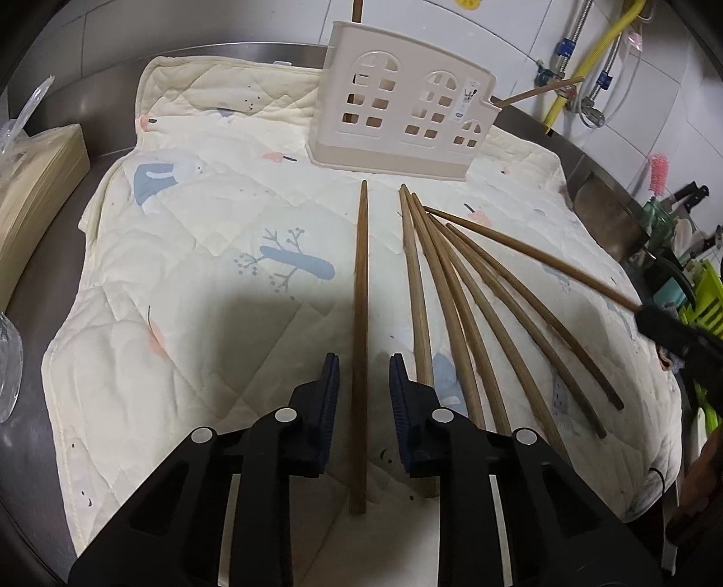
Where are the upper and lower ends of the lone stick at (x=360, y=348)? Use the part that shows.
(x=363, y=180) and (x=357, y=514)
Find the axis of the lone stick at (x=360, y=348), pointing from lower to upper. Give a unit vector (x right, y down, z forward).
x=0.01, y=-0.79, z=0.62
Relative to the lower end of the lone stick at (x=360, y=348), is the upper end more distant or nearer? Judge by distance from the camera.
More distant.
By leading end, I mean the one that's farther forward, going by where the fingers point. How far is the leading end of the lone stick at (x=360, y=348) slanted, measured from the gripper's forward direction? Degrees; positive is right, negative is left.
1
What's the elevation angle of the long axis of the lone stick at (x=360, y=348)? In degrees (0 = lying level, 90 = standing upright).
0°.
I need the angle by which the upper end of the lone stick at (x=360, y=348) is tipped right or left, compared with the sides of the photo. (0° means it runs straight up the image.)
1° right.
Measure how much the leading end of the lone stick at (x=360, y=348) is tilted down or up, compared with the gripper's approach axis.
36° up.
